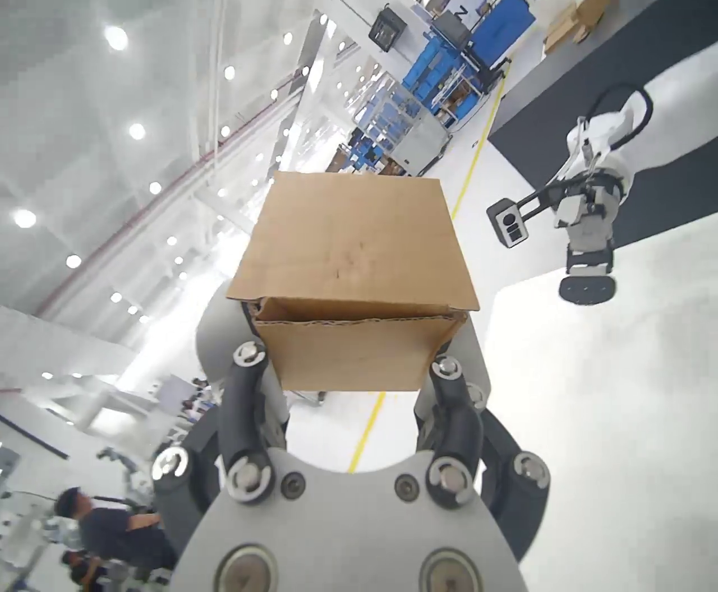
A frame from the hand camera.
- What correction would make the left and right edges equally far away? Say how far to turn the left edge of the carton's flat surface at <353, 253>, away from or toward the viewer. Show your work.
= Normal (right, down, forward): (0.05, -0.58, -0.81)
Result: turn it 3 deg away from the viewer
